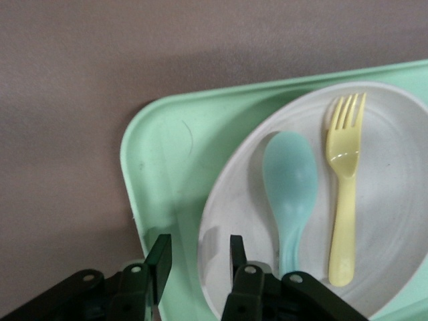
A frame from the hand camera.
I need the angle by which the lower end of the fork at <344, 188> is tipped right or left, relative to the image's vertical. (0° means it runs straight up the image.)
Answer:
0 degrees
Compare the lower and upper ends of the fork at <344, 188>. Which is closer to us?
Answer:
The upper end
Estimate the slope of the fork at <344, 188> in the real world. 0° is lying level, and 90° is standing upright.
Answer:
2 degrees
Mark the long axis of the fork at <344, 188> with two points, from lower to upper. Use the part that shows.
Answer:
<344, 287> and <345, 94>
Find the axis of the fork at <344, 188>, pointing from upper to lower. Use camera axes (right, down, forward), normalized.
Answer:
x=0.13, y=0.96, z=0.26
